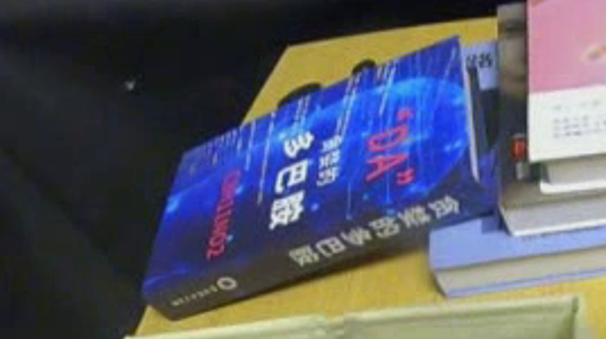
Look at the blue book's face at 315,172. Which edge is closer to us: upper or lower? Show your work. Normal (right, down, forward): x=-0.55, y=-0.62, z=-0.56
Result: Lower.
